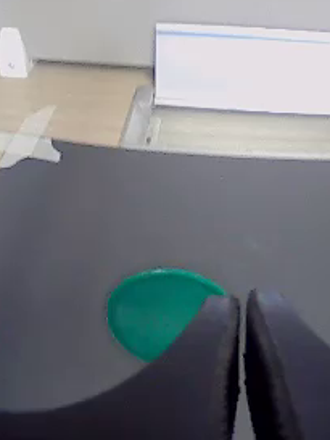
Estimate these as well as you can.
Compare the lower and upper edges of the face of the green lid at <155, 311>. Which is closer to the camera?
Lower.
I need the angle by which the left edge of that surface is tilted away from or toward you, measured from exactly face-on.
Away by 5 degrees.
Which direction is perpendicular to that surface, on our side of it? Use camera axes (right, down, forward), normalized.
[-0.03, -0.64, -0.77]
